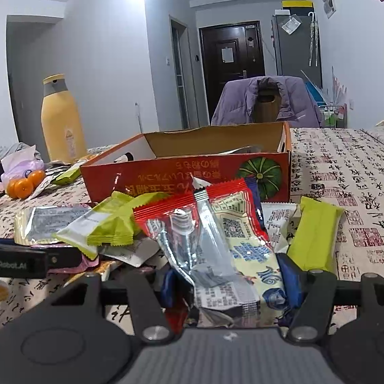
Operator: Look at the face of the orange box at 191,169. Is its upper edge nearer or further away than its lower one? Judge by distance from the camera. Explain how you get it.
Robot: Normal (right, down, forward): (-0.31, 0.45, -0.84)
Result: Nearer
